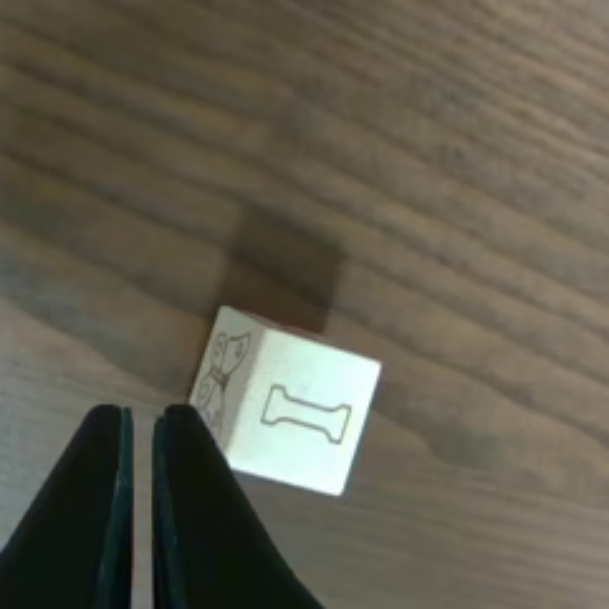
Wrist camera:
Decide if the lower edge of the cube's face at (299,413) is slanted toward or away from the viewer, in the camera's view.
away from the viewer

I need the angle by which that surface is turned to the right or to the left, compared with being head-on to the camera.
26 degrees to the right

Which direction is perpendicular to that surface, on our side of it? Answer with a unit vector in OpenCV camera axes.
(0.43, 0.16, -0.89)

